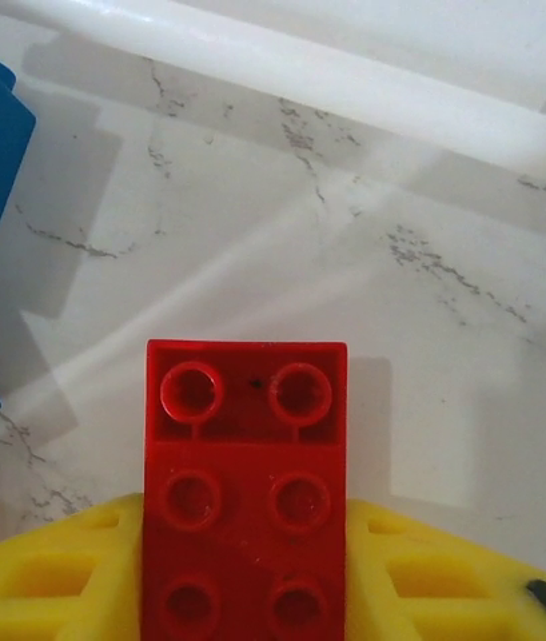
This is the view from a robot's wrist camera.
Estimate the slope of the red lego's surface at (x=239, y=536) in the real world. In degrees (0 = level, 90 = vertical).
1°
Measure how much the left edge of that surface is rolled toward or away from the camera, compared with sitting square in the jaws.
2° away
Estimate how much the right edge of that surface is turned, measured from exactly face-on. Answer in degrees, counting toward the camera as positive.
3
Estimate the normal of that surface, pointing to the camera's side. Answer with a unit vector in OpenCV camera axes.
[0.01, -0.07, -1.00]
